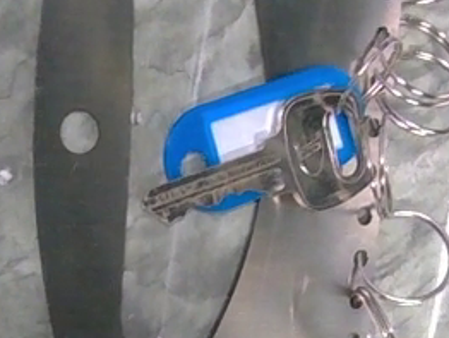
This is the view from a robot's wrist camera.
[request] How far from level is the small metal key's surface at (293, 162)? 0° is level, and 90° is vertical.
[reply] 6°
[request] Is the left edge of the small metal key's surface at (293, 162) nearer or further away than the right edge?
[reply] nearer
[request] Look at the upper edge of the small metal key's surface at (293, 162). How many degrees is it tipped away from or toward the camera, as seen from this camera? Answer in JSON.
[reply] {"direction": "toward", "degrees": 8}
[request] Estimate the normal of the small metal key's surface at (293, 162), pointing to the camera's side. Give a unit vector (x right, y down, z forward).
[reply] (0.53, 0.12, -0.84)
